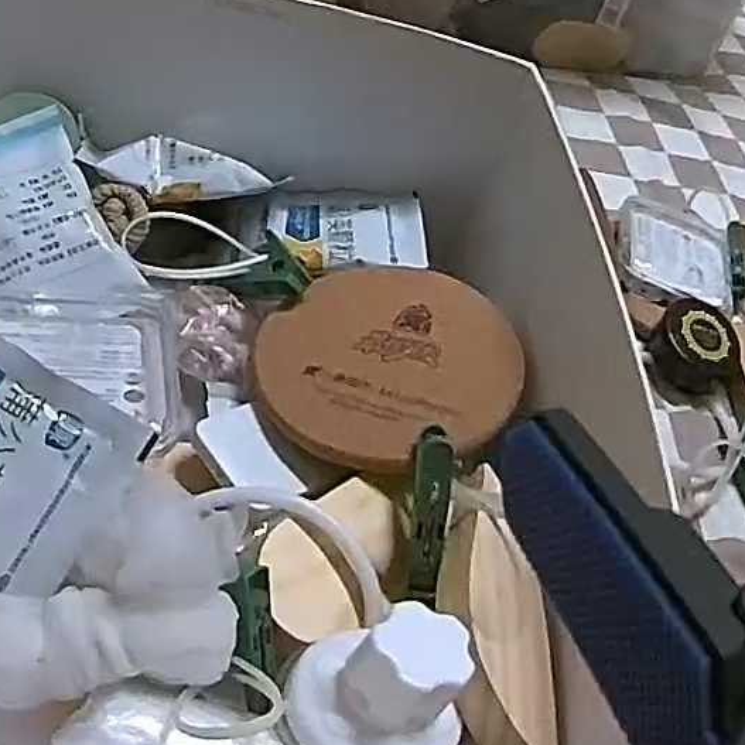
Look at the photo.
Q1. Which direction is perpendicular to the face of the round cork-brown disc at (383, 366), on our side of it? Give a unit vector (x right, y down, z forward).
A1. (0.07, -0.65, -0.76)

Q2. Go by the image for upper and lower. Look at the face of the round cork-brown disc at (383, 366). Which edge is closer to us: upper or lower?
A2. Lower

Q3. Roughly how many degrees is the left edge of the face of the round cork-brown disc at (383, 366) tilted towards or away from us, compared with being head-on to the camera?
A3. 6 degrees towards

